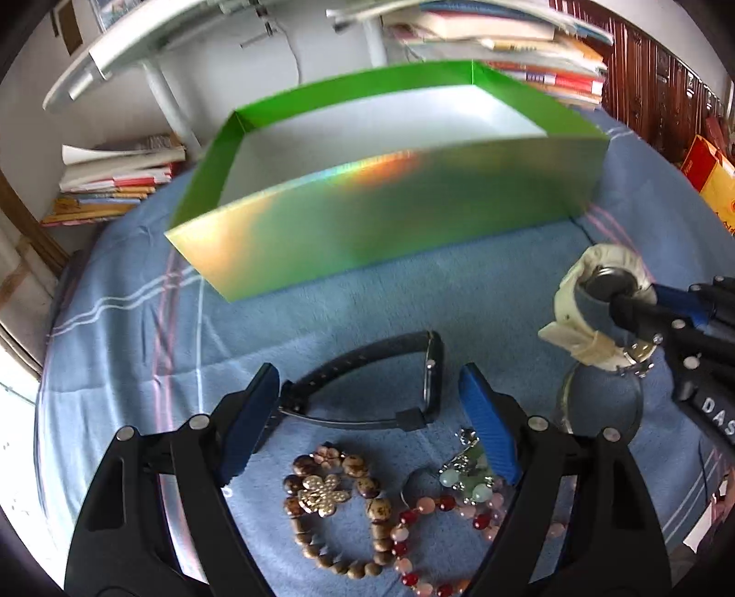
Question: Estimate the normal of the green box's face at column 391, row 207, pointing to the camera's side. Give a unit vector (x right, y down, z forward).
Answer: [0.19, 0.83, -0.52]

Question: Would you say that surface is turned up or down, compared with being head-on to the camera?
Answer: Down

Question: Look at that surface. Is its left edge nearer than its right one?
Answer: Yep

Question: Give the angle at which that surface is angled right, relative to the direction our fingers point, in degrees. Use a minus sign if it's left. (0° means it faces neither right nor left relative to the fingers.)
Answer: 14

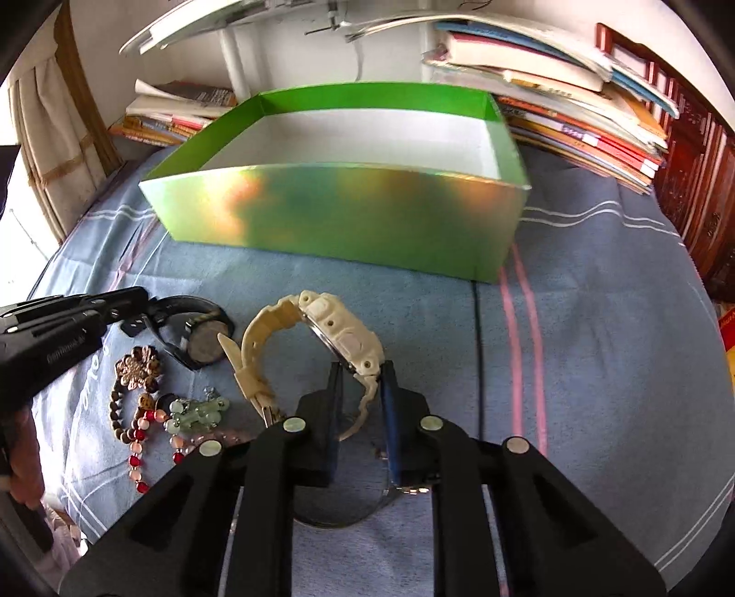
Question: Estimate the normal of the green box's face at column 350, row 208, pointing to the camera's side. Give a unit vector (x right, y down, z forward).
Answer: [-0.25, 0.82, -0.52]

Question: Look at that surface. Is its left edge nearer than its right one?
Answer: Nope

